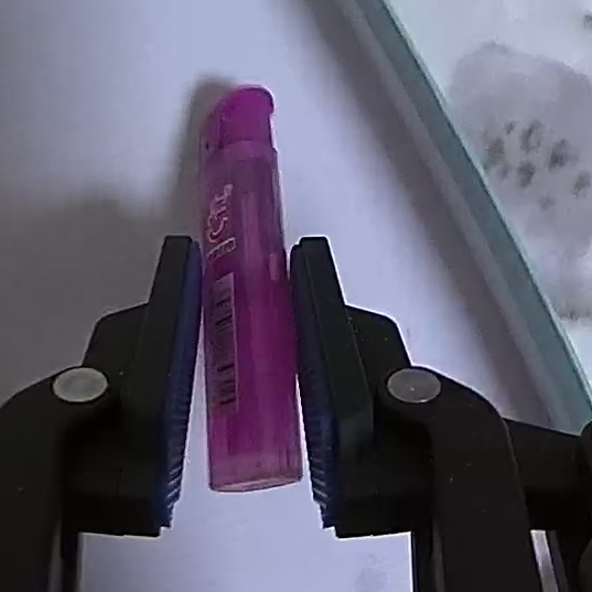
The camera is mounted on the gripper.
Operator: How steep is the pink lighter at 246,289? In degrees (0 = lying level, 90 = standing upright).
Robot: 32 deg
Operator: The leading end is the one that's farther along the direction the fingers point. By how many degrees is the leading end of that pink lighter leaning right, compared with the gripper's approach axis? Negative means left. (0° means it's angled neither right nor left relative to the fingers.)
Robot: -3
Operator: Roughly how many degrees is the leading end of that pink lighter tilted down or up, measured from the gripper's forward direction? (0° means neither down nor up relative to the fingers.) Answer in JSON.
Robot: {"direction": "up", "degrees": 24}
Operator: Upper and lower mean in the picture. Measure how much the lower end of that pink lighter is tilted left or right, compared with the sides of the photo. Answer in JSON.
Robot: {"direction": "right", "degrees": 4}
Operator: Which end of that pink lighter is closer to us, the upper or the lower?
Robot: Lower
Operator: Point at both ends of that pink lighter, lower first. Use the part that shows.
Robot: 262,489 and 230,88
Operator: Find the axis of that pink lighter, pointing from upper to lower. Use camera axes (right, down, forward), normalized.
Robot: (0.11, 0.84, -0.53)
